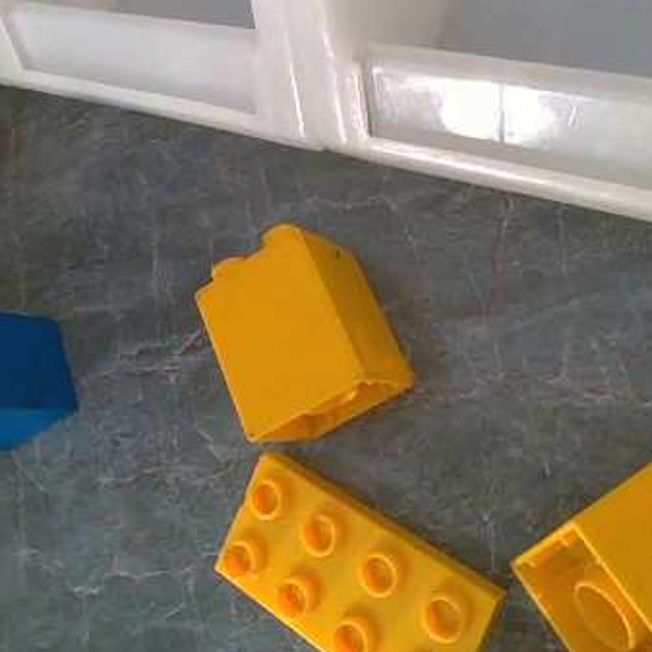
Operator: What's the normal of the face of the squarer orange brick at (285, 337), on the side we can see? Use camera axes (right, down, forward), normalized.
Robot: x=-0.45, y=-0.11, z=-0.89
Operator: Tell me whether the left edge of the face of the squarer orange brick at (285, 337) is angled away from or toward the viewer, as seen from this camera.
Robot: away
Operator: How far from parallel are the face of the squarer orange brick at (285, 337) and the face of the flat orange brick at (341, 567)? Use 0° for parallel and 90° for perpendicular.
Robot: 2°
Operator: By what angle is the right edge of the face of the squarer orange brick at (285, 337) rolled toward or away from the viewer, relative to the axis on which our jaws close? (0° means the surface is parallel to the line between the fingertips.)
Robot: 30° toward
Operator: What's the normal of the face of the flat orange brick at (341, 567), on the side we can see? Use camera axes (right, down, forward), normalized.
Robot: x=-0.43, y=-0.15, z=-0.89
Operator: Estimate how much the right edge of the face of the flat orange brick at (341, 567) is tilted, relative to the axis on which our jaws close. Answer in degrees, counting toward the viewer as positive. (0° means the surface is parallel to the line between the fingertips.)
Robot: 28
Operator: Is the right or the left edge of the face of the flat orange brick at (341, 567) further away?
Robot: left
